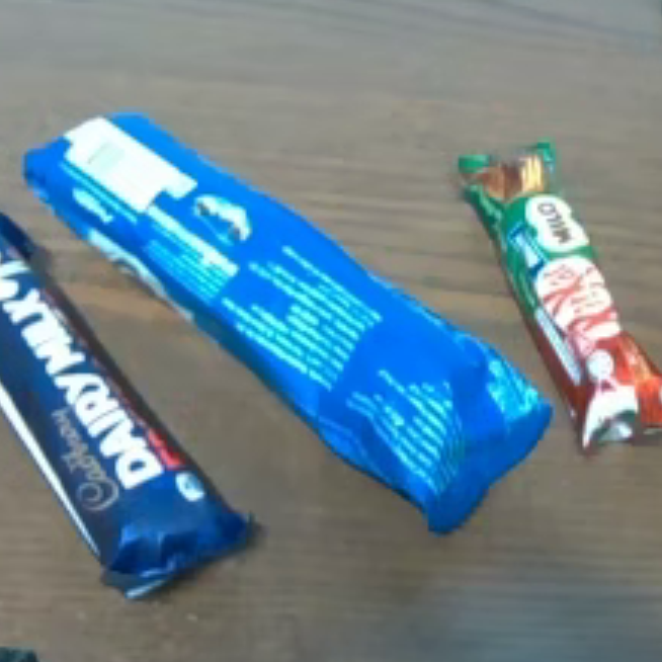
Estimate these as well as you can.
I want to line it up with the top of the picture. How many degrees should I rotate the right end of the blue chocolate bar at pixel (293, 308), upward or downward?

turn it upward by 38 degrees

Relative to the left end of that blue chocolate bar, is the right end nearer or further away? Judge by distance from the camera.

nearer

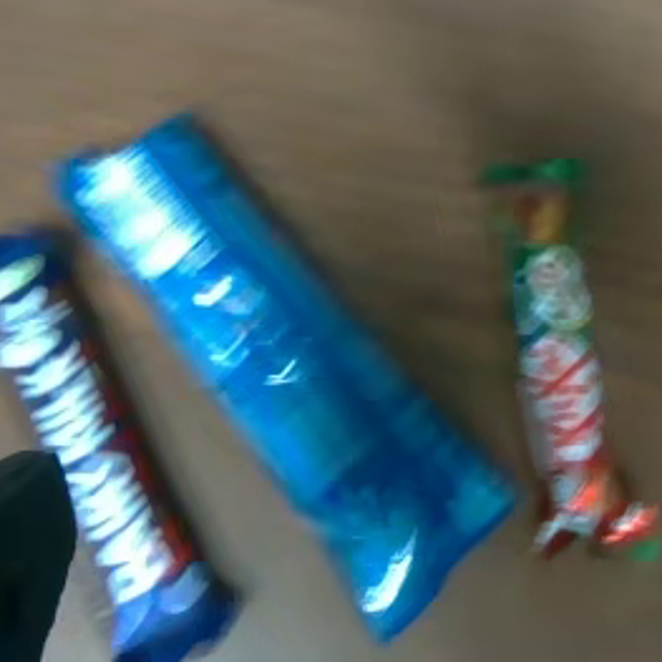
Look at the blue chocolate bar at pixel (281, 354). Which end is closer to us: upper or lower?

the lower end

